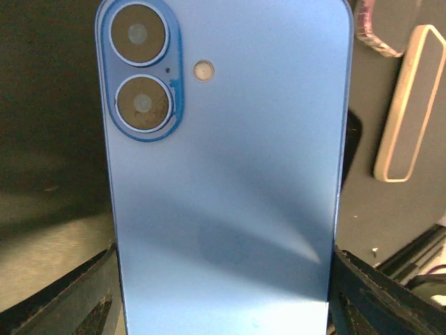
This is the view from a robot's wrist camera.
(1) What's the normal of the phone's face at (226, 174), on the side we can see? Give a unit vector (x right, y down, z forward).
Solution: x=-0.01, y=0.23, z=-0.97
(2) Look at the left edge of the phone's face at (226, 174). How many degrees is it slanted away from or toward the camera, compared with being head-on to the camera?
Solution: 0°.
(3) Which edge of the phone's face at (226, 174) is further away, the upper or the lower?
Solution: The lower edge.
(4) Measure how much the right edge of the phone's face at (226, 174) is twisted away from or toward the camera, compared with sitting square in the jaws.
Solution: Away from the camera by 1°.
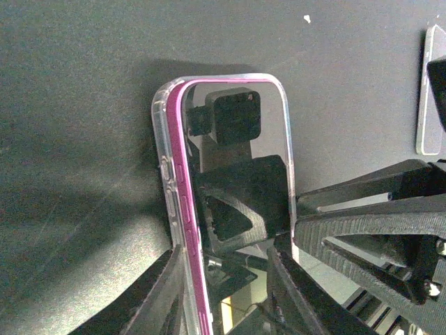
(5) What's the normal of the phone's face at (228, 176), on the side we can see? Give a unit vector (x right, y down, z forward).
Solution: x=0.65, y=0.04, z=-0.76
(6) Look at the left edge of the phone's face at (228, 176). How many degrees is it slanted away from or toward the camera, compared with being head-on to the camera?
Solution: Toward the camera by 42°.
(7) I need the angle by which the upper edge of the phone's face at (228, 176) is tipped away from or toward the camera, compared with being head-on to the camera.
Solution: Toward the camera by 5°.
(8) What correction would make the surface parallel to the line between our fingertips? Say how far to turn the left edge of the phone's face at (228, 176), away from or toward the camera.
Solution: Turn it away from the camera by 42°.
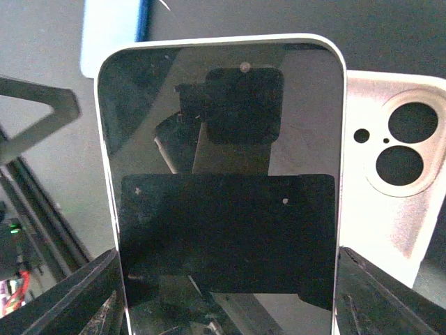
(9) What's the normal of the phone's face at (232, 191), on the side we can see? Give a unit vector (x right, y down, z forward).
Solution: x=-0.08, y=0.16, z=-0.98
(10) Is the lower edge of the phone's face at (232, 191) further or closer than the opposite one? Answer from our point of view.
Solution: Further.
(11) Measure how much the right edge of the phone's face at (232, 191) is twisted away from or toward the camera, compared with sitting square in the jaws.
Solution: Toward the camera by 4°.
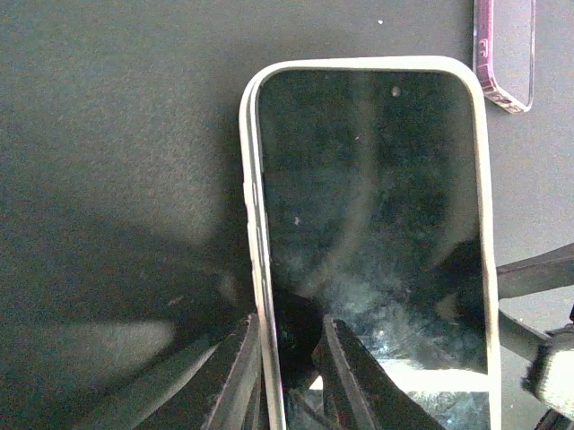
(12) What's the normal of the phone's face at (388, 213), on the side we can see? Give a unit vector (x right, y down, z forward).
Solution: x=0.21, y=0.02, z=-0.98
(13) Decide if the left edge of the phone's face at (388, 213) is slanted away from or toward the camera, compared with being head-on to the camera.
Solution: Toward the camera.
